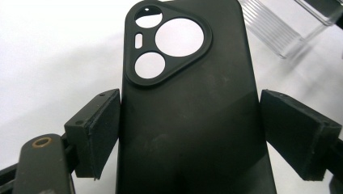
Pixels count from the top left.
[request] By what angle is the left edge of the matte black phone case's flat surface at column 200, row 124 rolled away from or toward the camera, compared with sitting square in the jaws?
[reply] 0 degrees.
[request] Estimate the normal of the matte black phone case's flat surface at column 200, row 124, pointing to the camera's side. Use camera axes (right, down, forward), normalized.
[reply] [0.00, -0.23, -0.97]
